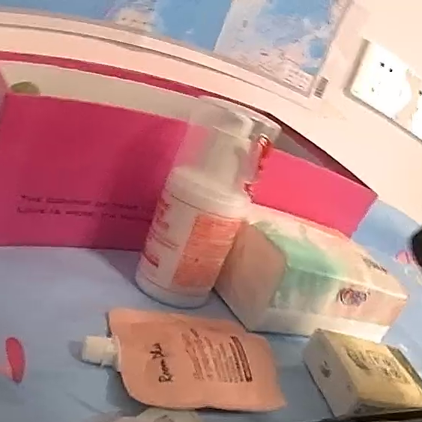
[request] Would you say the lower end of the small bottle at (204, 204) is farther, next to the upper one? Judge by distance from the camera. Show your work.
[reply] Ends: lower (168, 304); upper (240, 106)
Axis, upper to lower (right, down, forward): x=-0.34, y=0.93, z=0.17
Result: yes
